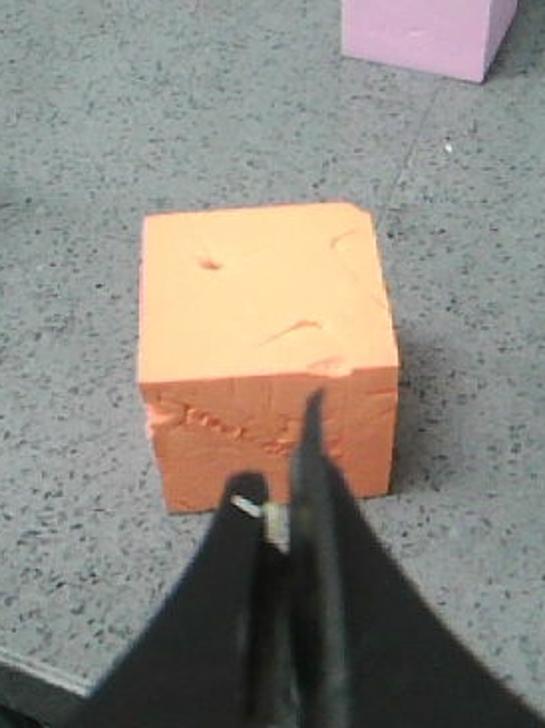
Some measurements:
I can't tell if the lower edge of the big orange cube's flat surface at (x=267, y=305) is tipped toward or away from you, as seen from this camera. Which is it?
toward

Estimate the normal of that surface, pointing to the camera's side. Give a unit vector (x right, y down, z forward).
(-0.02, -0.63, -0.78)

